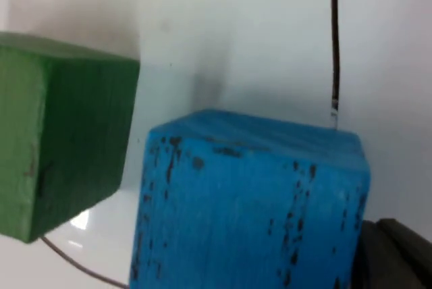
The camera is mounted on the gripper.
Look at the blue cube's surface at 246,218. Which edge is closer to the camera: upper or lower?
Upper.

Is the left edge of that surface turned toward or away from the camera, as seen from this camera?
Away.

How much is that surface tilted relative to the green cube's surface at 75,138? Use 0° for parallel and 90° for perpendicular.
87 degrees.

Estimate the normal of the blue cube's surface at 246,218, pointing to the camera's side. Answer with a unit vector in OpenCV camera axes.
x=-0.21, y=0.10, z=-0.97

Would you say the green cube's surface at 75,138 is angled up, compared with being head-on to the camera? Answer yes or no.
No.

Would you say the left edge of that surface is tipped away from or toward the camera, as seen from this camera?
Toward.

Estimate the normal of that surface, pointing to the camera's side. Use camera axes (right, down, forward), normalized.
x=0.94, y=0.23, z=-0.24

